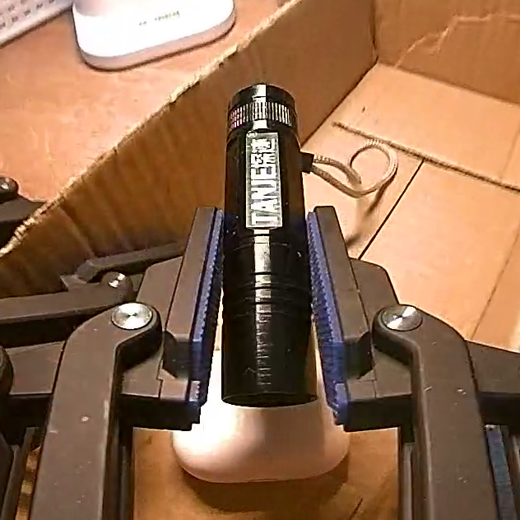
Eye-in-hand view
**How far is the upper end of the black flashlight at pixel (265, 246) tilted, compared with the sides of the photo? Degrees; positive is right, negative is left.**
0

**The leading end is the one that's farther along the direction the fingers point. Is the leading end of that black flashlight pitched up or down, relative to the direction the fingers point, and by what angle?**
up by 31 degrees

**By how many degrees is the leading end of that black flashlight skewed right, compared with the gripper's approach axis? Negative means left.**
0

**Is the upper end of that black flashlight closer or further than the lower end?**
further

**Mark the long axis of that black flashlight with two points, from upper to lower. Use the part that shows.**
(265, 84) and (266, 406)

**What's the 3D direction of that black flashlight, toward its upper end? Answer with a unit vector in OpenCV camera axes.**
x=0.00, y=-0.91, z=0.41

